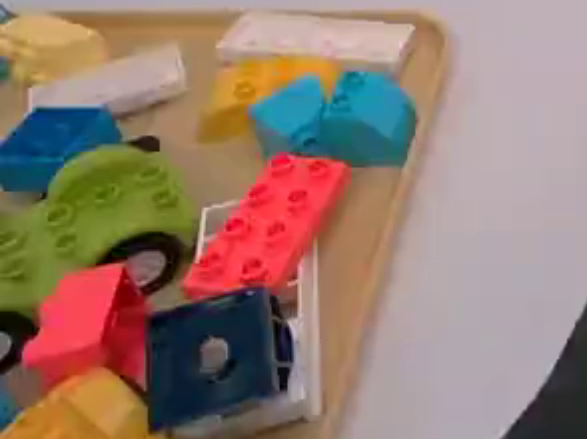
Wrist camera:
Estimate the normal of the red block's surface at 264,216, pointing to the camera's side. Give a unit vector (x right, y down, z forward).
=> (-0.18, -0.63, -0.75)
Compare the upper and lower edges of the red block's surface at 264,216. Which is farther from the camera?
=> upper
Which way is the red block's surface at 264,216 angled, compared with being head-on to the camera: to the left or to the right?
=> left
